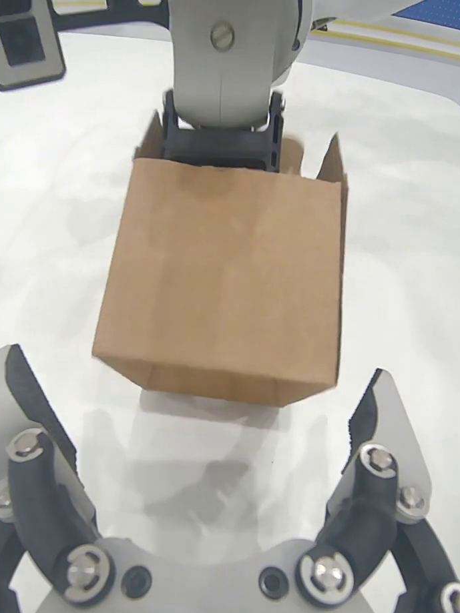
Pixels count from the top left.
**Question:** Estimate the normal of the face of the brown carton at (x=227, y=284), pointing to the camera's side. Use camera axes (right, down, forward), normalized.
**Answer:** x=0.06, y=-0.39, z=-0.92

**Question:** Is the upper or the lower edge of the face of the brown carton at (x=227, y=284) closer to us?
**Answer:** lower

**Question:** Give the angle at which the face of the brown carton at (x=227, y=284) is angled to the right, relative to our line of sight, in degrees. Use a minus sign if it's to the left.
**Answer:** 3

